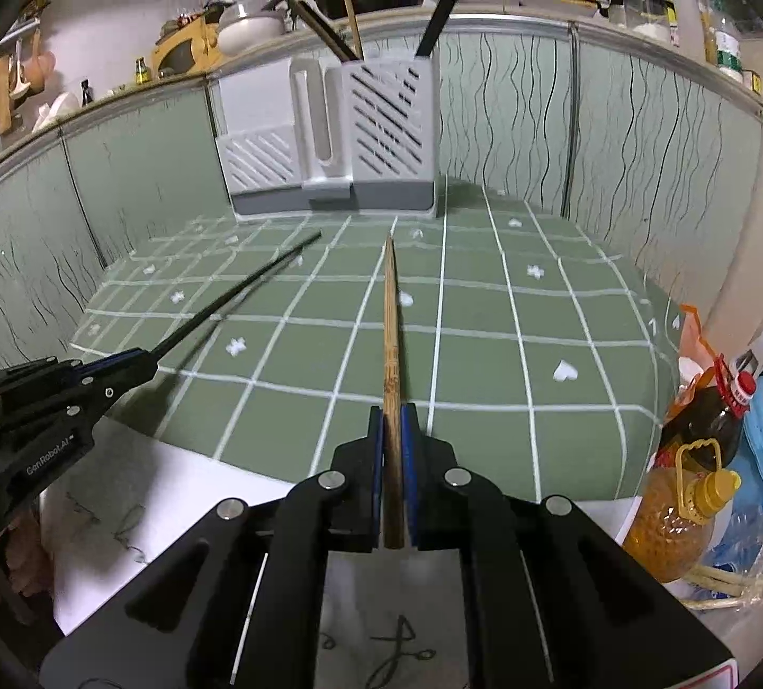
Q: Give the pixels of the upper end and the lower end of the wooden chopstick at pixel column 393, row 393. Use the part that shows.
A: column 390, row 236 and column 395, row 548
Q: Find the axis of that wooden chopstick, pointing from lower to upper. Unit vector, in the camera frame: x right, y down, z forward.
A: x=0.02, y=-0.64, z=0.76
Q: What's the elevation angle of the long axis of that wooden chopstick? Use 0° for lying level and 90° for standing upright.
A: 5 deg
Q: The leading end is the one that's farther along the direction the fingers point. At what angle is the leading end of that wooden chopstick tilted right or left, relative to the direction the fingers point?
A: 0 deg
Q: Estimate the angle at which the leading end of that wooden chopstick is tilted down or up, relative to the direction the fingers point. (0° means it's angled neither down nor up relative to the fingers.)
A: up by 24 deg
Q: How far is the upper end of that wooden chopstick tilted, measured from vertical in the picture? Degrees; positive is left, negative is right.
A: 1
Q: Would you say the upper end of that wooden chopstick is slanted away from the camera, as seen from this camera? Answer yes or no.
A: yes
